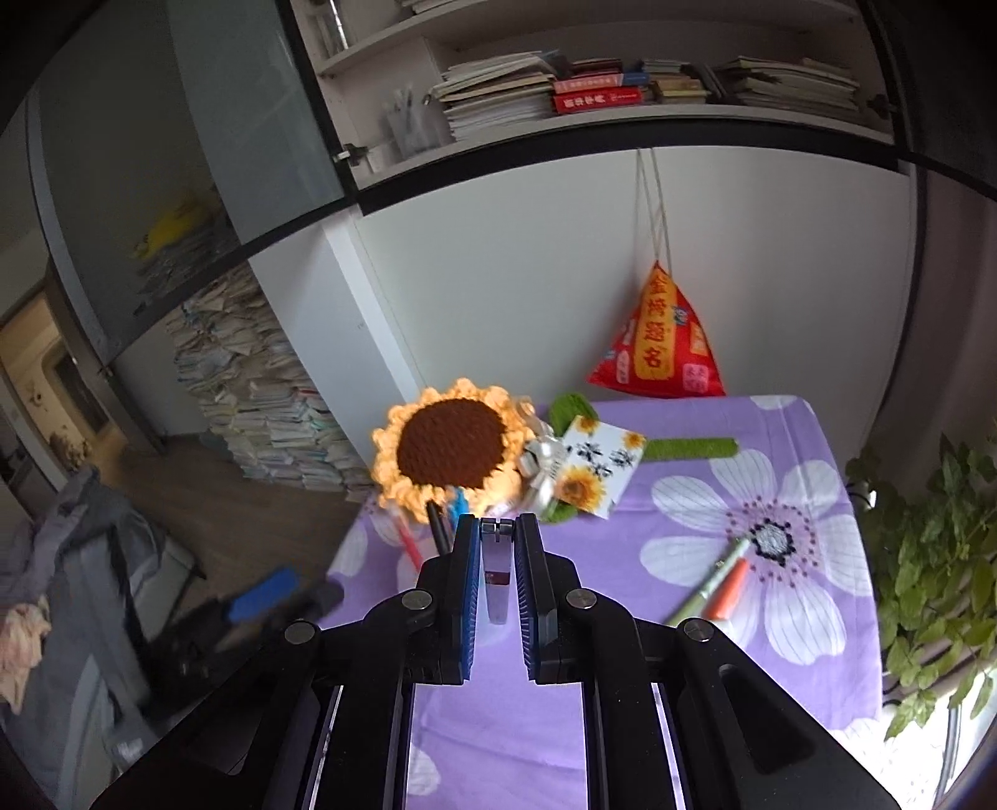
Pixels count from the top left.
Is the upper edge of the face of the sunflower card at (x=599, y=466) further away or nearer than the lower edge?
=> Further away
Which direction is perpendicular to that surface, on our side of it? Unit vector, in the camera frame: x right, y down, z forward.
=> [-0.24, -0.69, -0.68]
